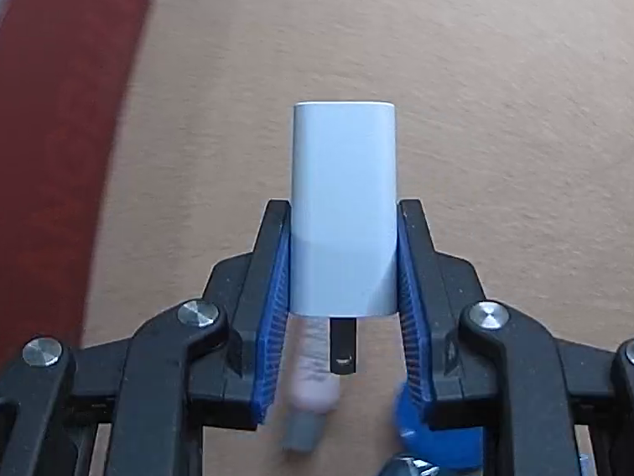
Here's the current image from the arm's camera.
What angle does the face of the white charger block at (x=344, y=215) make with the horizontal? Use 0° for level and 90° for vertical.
14 degrees.

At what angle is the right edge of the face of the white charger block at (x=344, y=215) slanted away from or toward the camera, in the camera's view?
Toward by 2 degrees.

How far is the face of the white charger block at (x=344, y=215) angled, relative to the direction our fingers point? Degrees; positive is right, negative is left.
-3

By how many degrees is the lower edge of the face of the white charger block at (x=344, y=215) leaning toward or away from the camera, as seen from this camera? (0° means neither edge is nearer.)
Toward by 3 degrees.

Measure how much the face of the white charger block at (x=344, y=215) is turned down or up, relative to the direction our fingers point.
Up by 32 degrees.

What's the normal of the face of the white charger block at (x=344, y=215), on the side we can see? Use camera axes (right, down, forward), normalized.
x=-0.09, y=0.00, z=-1.00

